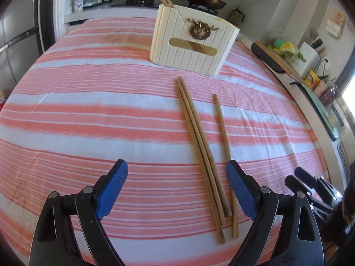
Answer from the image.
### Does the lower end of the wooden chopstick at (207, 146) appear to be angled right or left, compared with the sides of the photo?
right

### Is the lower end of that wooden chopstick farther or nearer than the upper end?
nearer

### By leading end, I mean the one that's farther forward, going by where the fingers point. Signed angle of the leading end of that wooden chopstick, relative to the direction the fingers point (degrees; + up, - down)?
43

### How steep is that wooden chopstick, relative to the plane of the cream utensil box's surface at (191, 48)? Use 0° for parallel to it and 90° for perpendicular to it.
76°

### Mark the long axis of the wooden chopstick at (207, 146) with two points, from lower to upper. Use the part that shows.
(228, 217) and (181, 77)

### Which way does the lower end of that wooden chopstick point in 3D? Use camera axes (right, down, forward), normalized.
(0.22, 0.86, -0.46)

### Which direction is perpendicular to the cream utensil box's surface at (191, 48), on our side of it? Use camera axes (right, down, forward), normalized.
(-0.01, 0.84, -0.54)

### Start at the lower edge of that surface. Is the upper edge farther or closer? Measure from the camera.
closer

